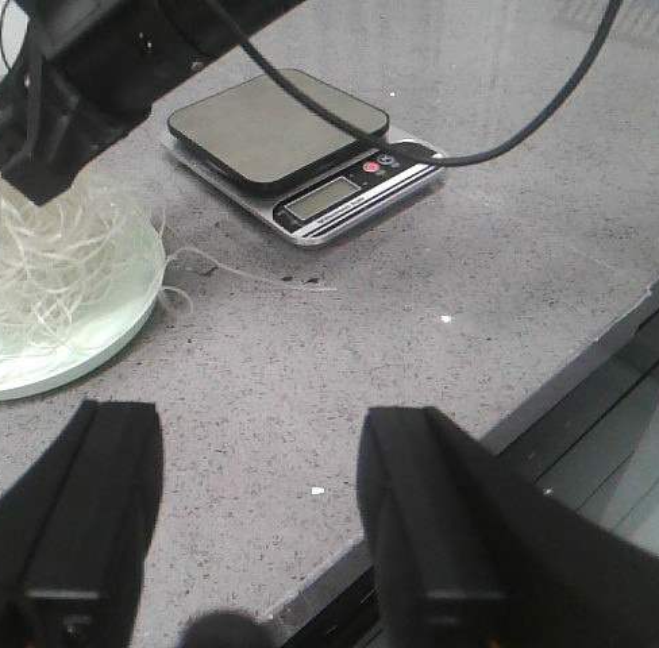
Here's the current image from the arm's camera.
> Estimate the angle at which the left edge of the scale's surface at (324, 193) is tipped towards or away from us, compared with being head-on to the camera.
Towards by 3°
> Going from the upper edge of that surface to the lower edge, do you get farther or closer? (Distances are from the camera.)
Closer
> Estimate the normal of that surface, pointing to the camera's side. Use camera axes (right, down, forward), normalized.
x=0.05, y=-0.62, z=-0.78
